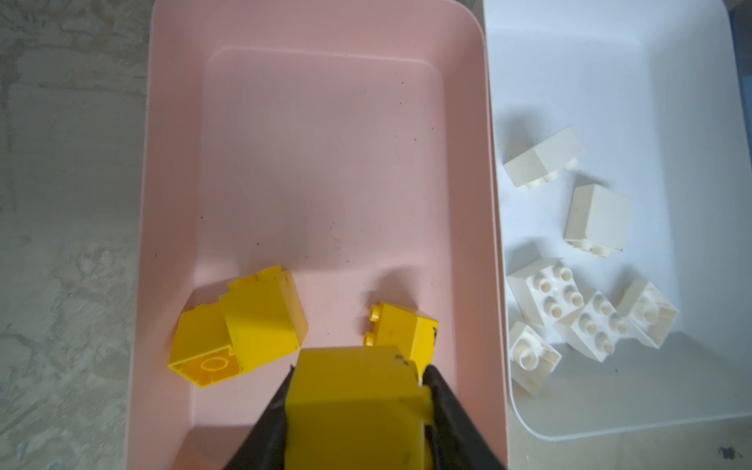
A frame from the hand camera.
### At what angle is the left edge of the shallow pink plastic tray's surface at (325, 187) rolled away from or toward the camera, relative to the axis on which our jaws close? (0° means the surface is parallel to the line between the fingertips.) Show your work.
Normal (right, down, forward): x=0.18, y=-0.07, z=-0.98
Line between the fingertips: x=1.00, y=0.00, z=0.07
Result: 6° toward the camera

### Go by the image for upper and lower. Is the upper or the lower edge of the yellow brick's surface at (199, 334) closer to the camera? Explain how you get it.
Normal (right, down, forward): x=-0.03, y=-0.68, z=-0.73
Result: the lower edge

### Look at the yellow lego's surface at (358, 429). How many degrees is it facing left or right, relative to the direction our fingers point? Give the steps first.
Normal (right, down, forward): x=0.12, y=0.01, z=-0.99
Fingers: x=-0.06, y=-0.47, z=0.88
Result: 4° right

